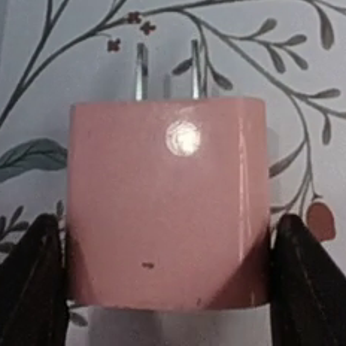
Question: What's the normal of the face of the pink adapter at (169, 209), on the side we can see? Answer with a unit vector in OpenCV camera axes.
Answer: (-0.15, -0.08, -0.99)

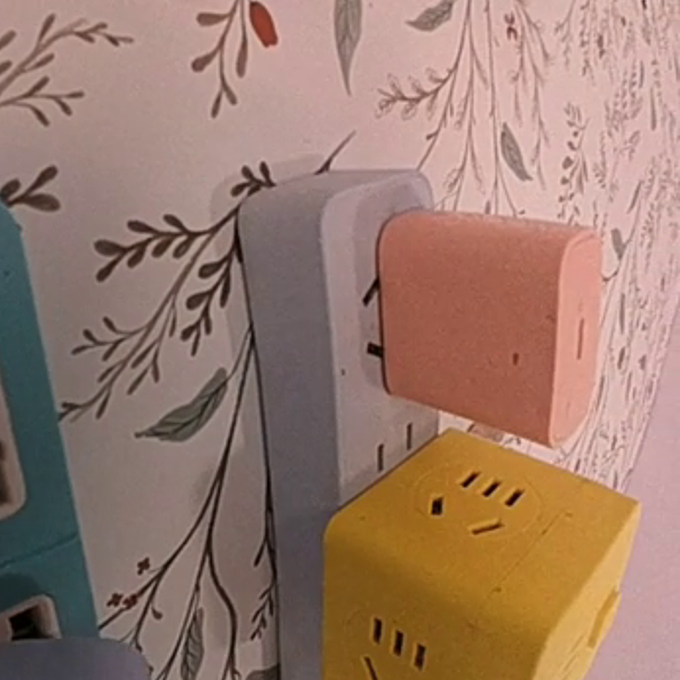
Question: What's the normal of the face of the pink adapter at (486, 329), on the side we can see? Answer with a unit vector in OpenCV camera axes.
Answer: (-0.63, 0.30, -0.72)

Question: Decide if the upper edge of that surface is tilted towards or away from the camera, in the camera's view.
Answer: towards

